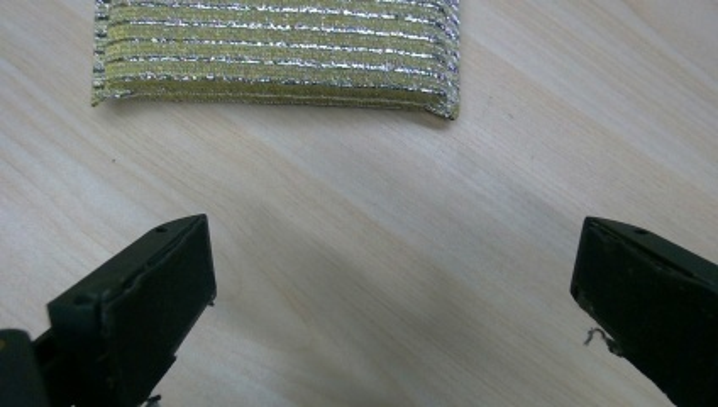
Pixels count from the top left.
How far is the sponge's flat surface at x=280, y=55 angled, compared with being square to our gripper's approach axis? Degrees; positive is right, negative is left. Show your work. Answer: Normal (right, down, forward): [0.05, -0.18, -0.98]
Fingers: [-0.01, -0.31, 0.95]
Result: 3
